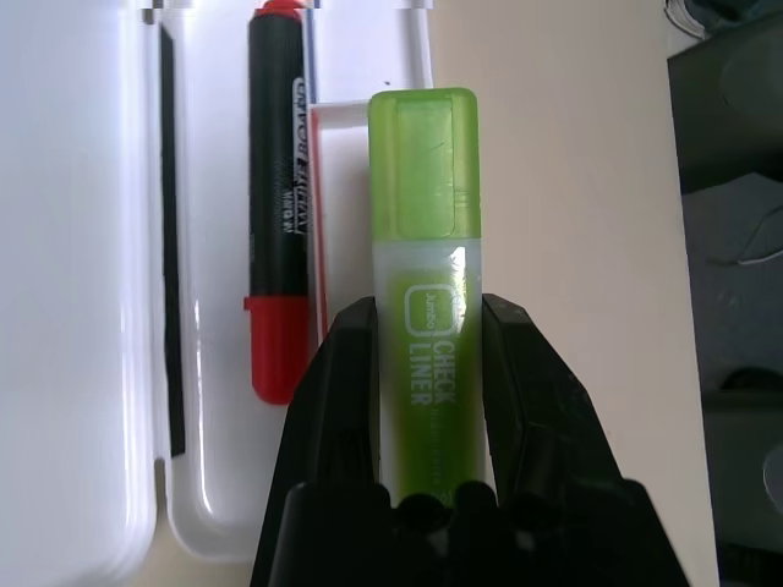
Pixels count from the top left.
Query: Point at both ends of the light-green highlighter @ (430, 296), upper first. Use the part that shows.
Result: (428, 88) and (432, 504)
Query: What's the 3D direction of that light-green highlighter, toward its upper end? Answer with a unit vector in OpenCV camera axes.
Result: [-0.02, -1.00, -0.07]
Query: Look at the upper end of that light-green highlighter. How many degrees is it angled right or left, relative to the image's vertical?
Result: 1° left
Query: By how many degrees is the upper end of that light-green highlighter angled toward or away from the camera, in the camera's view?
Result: 6° toward
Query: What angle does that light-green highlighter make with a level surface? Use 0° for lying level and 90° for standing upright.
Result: 10°
